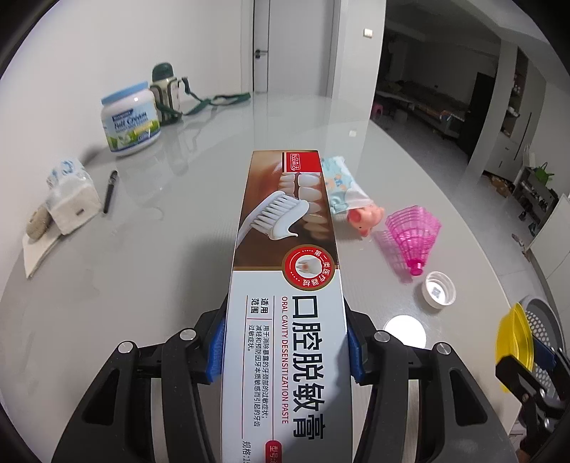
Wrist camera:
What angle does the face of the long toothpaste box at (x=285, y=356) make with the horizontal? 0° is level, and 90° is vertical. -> 4 deg
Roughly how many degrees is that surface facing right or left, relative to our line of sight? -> Left by 2 deg
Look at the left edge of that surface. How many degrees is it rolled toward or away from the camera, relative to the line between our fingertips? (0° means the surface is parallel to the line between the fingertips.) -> Away by 2 deg
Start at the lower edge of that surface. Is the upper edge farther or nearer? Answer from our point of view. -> Farther
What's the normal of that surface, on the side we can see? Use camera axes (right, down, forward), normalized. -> x=-0.03, y=-0.66, z=-0.75
